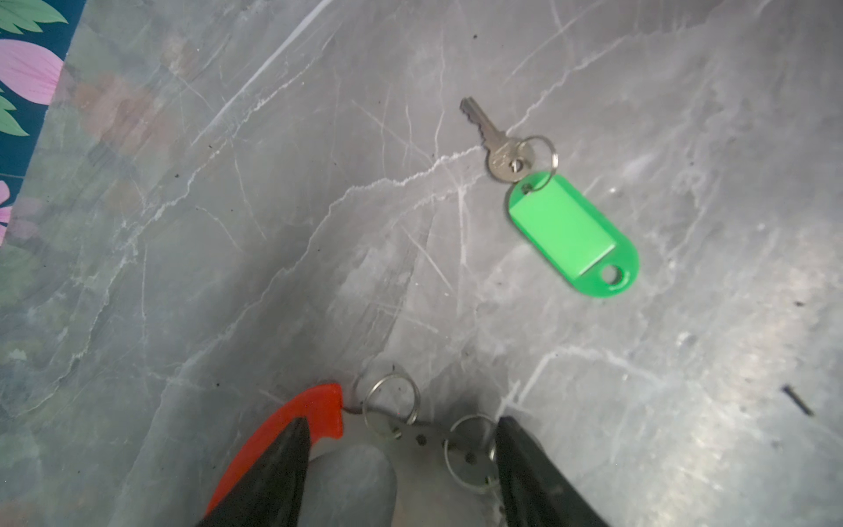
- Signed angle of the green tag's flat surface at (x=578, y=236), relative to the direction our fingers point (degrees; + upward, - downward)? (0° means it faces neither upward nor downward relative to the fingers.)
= 31
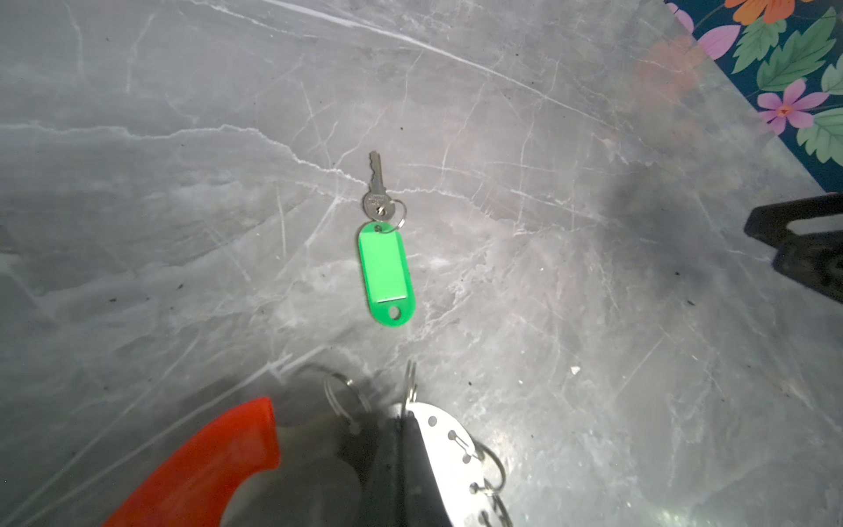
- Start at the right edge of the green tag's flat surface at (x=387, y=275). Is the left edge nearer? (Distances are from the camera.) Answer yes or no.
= yes
